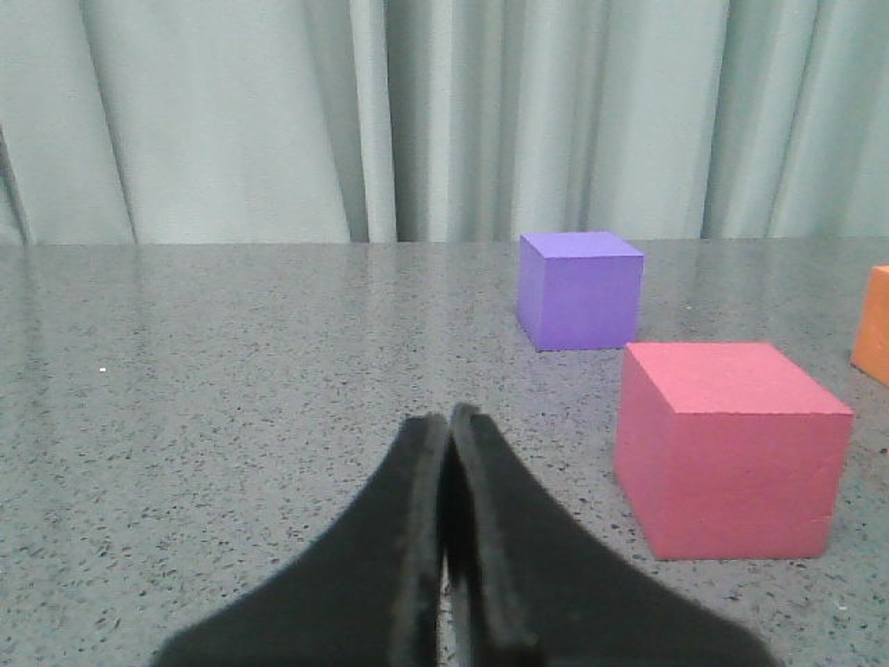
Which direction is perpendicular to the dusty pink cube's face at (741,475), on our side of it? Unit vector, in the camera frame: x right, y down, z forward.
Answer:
(0.00, 0.38, -0.93)
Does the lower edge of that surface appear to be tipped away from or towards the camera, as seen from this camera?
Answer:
Away from the camera.
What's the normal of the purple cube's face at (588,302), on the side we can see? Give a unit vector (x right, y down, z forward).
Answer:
(0.12, 0.38, -0.92)
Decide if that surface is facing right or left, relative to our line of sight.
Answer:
Right.
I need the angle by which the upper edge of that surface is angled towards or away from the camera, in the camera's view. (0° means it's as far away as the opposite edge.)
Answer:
Towards the camera by 21°.
